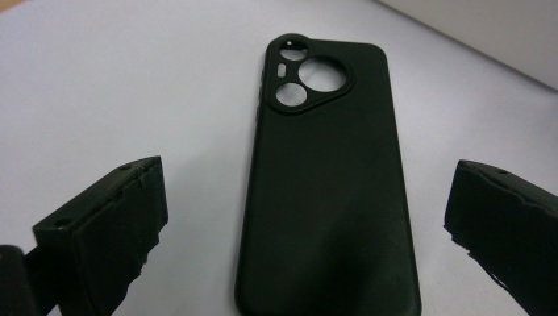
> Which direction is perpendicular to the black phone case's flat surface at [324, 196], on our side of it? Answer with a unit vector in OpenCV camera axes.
[0.04, -0.44, -0.89]
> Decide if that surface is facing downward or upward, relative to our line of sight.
Upward
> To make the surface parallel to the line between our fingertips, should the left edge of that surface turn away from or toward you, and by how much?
Turn it 2° away from me
